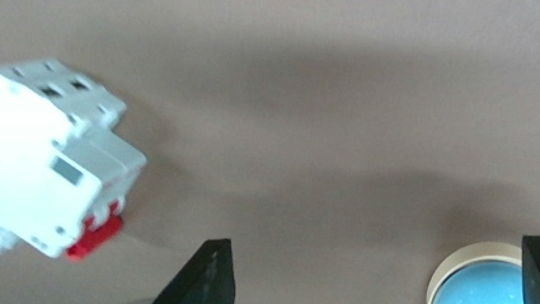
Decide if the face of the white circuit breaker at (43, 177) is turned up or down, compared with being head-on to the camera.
down
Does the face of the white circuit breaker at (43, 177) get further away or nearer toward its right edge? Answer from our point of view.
nearer
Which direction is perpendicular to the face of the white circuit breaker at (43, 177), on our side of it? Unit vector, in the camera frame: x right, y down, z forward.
(-0.21, 0.28, -0.94)
